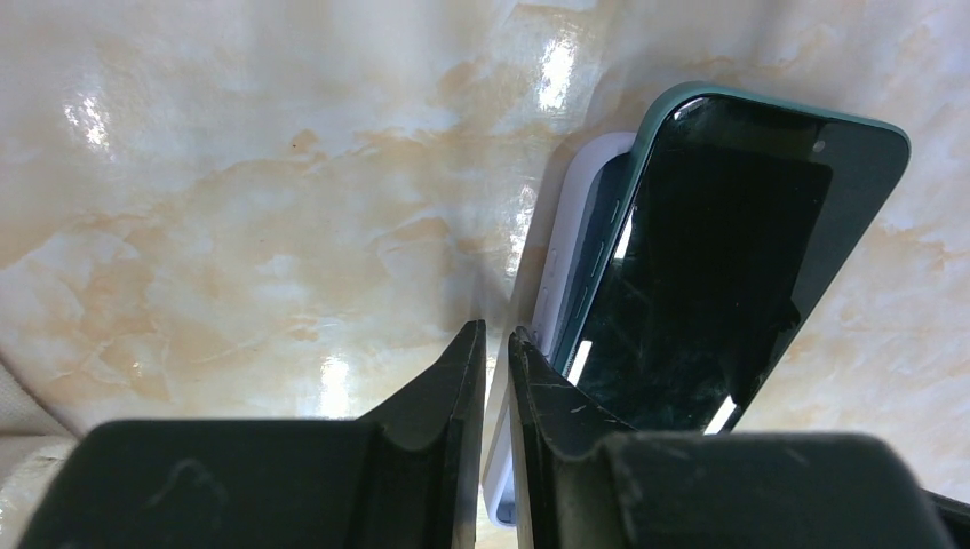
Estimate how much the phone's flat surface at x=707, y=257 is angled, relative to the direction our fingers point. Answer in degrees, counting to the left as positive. -8
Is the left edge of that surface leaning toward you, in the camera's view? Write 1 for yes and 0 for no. 1
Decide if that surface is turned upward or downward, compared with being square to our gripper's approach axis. Up
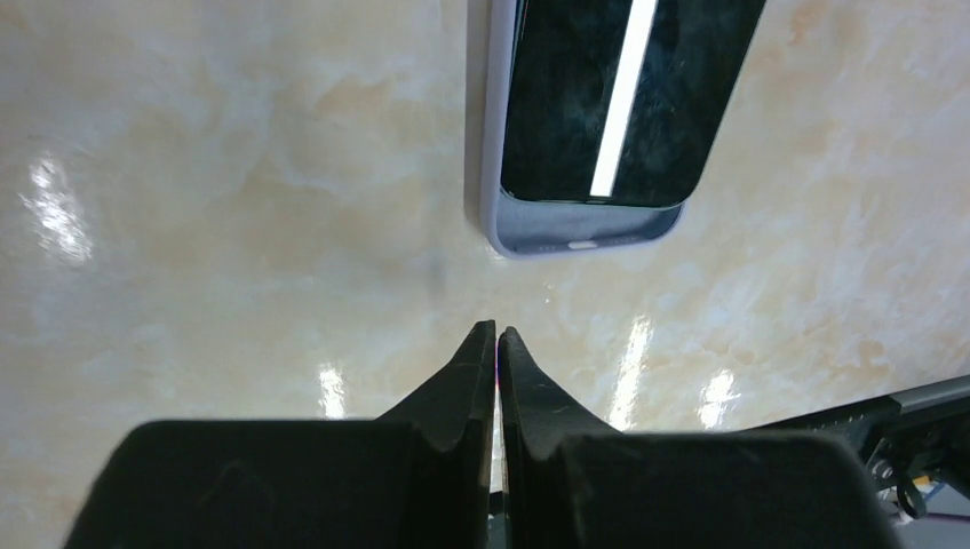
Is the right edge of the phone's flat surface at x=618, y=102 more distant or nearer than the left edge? More distant
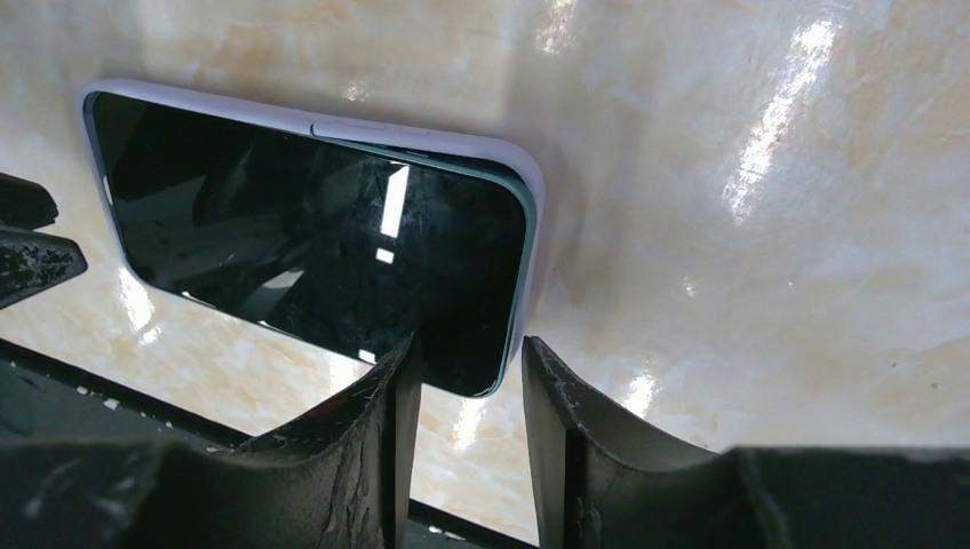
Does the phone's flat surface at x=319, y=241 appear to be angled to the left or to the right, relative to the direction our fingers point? Left
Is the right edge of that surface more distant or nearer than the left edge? Nearer
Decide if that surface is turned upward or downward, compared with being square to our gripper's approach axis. Up
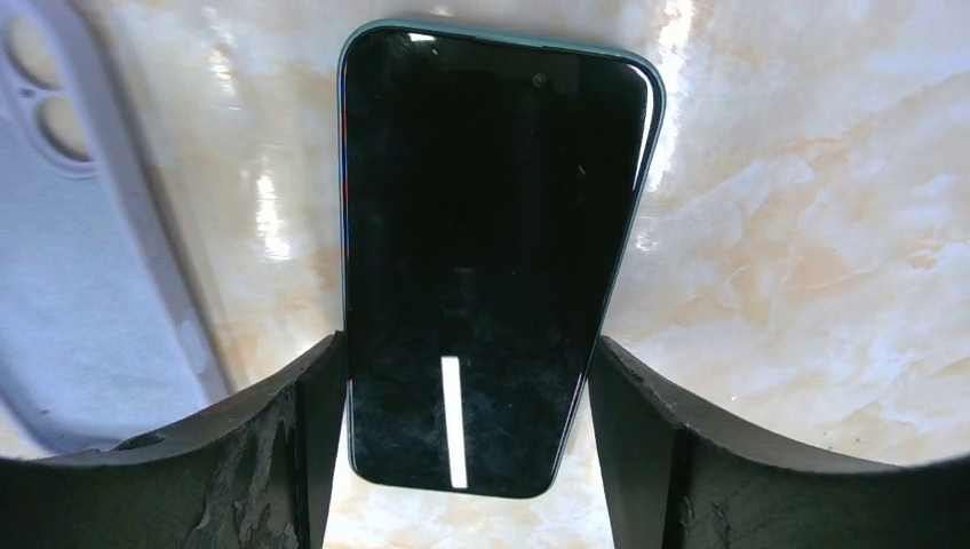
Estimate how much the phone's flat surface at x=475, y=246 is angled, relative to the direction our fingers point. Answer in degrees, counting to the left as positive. 4
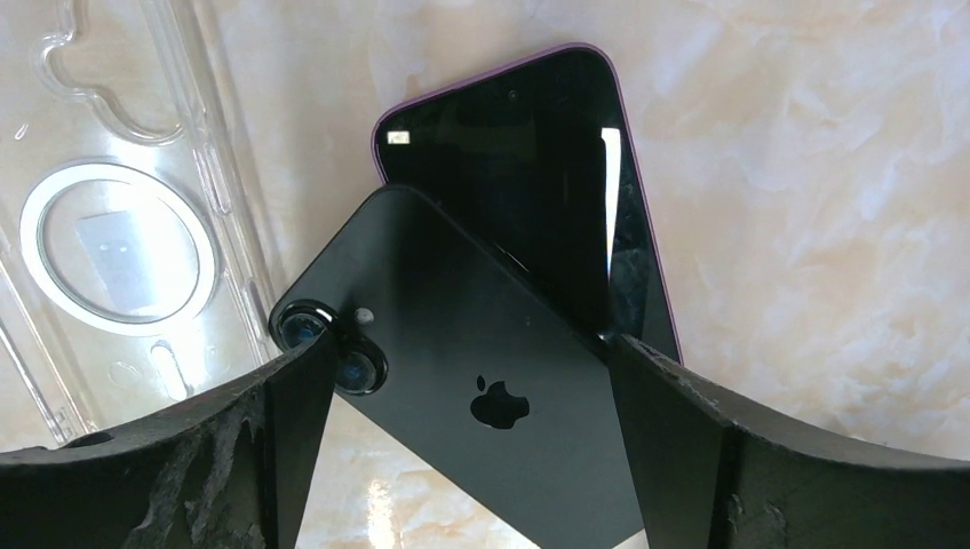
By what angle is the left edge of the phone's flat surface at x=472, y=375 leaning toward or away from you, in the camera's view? 0°
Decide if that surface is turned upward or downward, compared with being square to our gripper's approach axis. Up
